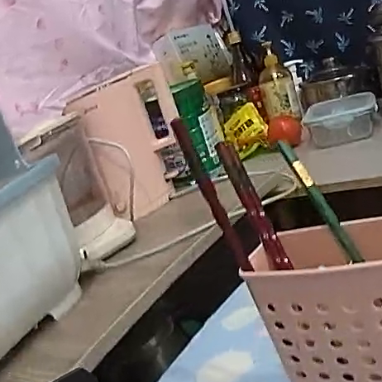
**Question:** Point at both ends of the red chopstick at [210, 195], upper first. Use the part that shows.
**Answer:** [174, 118] and [249, 272]

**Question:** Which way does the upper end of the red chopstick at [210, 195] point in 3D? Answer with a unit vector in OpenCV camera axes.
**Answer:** x=-0.45, y=-0.85, z=-0.27

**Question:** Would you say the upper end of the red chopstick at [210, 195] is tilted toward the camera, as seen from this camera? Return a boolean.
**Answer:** true

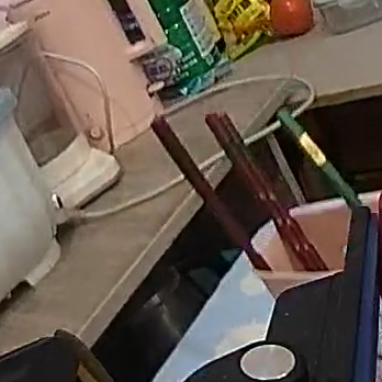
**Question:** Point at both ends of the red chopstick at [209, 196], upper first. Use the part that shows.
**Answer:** [154, 119] and [267, 272]

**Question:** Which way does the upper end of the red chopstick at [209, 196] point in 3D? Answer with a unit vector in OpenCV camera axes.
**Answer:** x=-0.53, y=-0.72, z=-0.44

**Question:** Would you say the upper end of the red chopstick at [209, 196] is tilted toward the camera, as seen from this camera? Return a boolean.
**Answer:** true

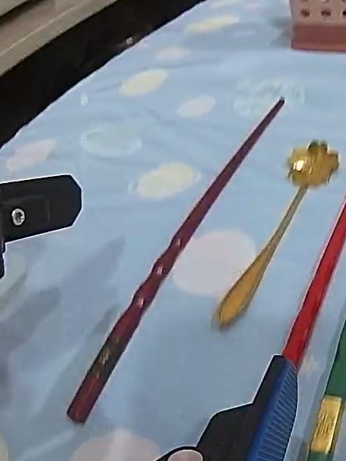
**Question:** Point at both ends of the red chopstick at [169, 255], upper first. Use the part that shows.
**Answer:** [284, 99] and [73, 421]

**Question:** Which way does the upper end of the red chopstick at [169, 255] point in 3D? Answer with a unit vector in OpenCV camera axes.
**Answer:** x=0.48, y=-0.67, z=0.57

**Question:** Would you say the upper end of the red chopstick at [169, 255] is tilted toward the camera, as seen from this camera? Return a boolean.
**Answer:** false

